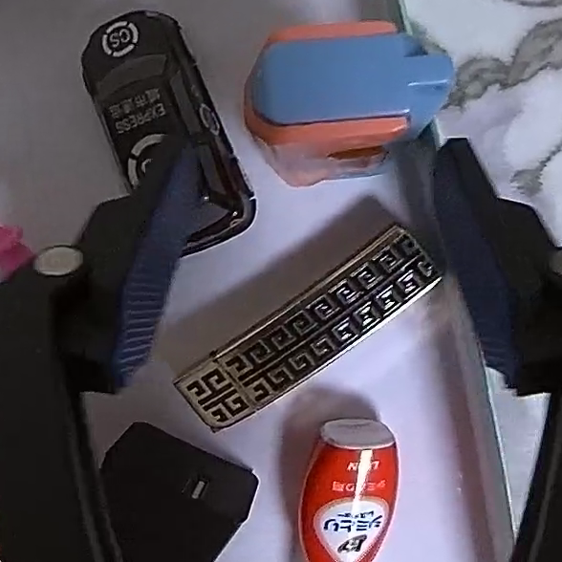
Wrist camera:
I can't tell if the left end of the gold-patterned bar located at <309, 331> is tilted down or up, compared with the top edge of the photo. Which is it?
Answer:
down
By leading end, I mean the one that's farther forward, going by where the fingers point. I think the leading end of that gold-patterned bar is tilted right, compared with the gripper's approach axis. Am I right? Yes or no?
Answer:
yes
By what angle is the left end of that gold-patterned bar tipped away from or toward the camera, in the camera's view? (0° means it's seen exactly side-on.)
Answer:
away from the camera by 10°
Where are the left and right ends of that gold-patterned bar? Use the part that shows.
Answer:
<191, 409> and <422, 244>
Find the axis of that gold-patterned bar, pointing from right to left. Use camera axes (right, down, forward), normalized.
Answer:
(-0.78, 0.60, 0.15)
